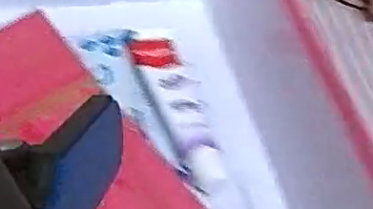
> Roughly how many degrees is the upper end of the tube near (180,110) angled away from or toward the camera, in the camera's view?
45° away
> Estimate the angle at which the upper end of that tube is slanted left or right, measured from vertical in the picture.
24° left
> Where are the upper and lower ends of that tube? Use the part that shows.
(145,28) and (217,192)
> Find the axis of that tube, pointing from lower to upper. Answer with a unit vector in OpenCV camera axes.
(-0.29, -0.65, 0.70)
